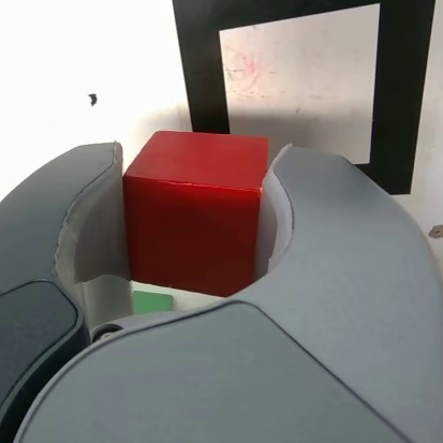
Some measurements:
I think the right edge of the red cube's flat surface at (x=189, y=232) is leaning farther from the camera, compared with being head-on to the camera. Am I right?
nope

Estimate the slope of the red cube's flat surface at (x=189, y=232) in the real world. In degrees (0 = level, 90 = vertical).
10 degrees

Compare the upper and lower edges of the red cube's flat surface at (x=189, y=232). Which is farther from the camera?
the lower edge

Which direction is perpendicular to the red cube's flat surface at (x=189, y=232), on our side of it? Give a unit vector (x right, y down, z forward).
(-0.12, 0.44, -0.89)

